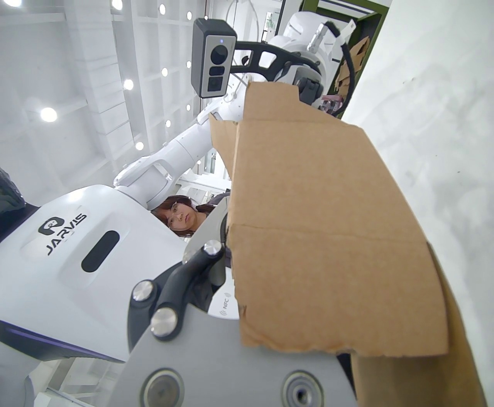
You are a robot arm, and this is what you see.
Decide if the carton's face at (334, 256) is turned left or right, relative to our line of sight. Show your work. Normal (right, down, forward): x=0.08, y=-0.51, z=-0.85
Result: right
